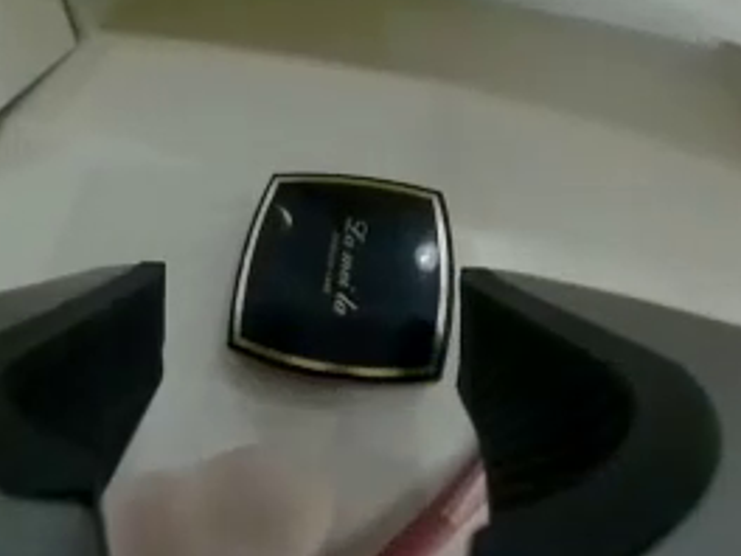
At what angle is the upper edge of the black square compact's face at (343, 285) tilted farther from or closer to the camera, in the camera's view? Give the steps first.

Normal (right, down, forward): (0.11, -0.22, -0.97)
Result: 12 degrees farther from the camera

